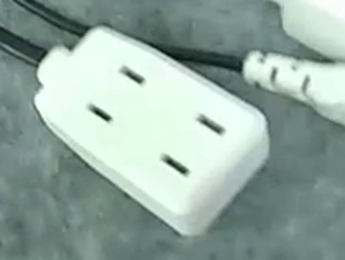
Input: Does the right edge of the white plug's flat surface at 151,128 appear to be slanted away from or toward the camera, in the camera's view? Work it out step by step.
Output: Normal (right, down, forward): (-0.12, -0.25, -0.96)
Result: toward the camera
